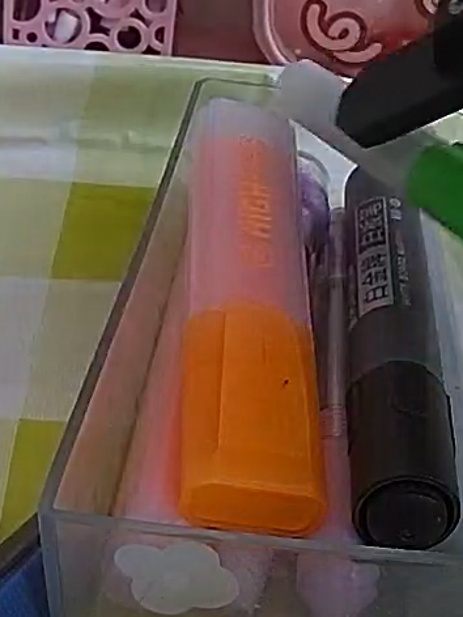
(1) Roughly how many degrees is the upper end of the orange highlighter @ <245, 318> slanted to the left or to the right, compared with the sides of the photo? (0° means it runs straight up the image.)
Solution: to the left by 1 deg
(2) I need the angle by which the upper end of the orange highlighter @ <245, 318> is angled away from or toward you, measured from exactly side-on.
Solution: away from me by 52 deg
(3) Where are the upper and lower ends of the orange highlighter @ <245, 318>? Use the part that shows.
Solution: <242, 99> and <251, 537>
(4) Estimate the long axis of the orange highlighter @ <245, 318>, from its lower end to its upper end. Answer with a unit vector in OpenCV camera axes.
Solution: x=0.00, y=-0.66, z=0.75
